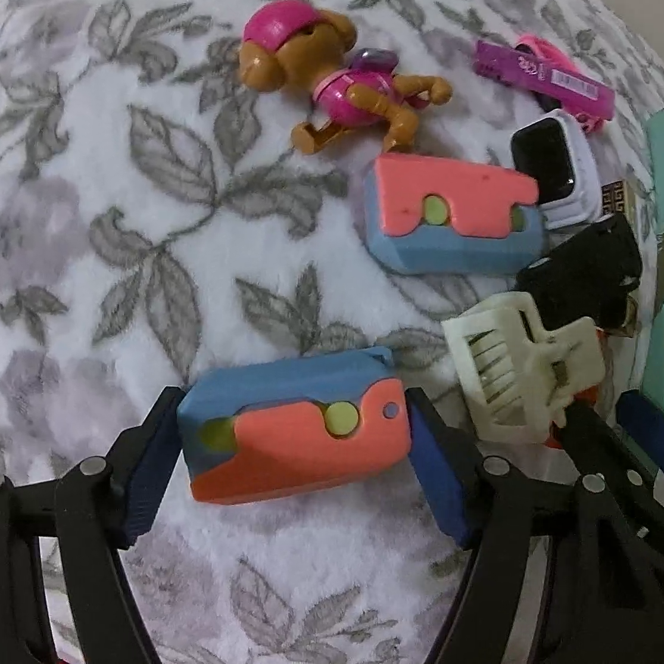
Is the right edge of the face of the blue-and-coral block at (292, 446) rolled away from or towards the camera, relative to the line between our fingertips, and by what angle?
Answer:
Towards by 1 deg
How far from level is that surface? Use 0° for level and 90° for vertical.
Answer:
5 deg
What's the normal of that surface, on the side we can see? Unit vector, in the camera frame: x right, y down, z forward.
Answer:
x=0.11, y=-0.09, z=-0.99
